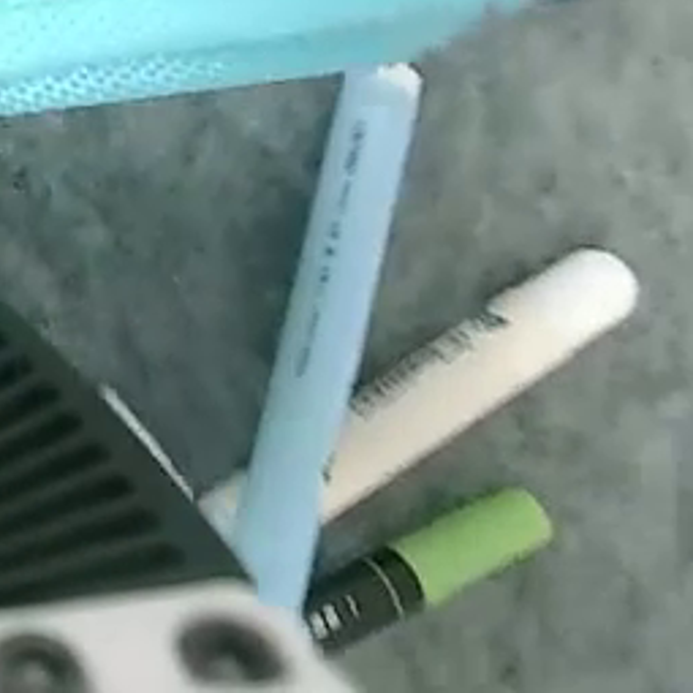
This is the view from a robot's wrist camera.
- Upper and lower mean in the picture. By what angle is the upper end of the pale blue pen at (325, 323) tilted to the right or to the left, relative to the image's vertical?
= 15° right
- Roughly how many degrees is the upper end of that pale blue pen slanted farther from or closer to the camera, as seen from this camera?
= 0°
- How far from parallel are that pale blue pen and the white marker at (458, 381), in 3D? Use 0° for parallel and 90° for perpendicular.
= 38°
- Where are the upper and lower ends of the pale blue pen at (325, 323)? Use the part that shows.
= (394, 61) and (254, 597)
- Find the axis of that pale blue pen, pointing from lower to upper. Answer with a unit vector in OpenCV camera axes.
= x=0.28, y=-0.96, z=-0.02
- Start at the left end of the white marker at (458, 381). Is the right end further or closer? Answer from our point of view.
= Further
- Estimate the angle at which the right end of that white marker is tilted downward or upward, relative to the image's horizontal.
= 37° up
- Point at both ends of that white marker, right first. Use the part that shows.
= (621, 260) and (304, 495)
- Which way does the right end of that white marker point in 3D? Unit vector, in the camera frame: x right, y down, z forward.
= x=0.77, y=-0.60, z=0.22
